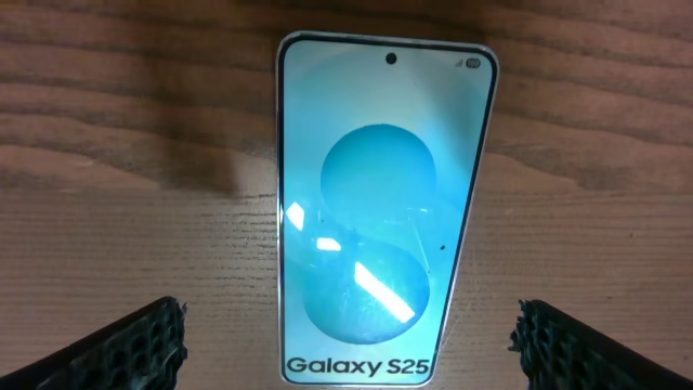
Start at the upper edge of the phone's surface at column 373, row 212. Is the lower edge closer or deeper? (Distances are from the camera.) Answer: Deeper
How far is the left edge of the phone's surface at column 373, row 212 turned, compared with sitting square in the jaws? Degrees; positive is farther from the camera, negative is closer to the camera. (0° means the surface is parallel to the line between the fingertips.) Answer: -4
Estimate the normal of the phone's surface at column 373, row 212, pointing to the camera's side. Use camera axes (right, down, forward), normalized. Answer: (0.06, 0.38, -0.92)
